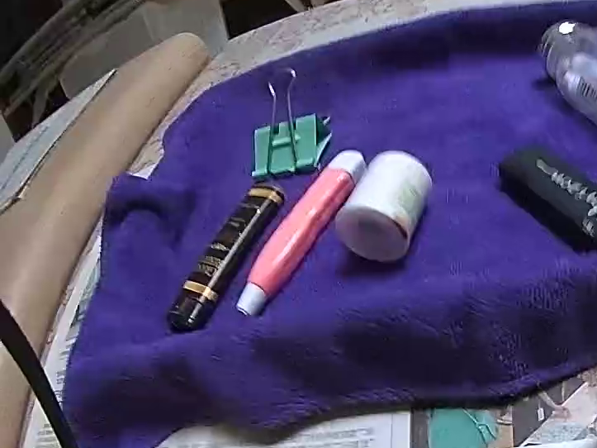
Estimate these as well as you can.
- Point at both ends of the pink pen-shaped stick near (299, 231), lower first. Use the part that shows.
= (245, 315) and (359, 153)
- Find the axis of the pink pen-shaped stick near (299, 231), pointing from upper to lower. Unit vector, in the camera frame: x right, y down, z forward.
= x=-0.57, y=0.72, z=-0.39
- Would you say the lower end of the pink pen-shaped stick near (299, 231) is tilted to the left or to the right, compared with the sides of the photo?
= left
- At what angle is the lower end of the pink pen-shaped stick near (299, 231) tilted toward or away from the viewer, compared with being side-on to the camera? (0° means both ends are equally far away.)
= toward by 23 degrees
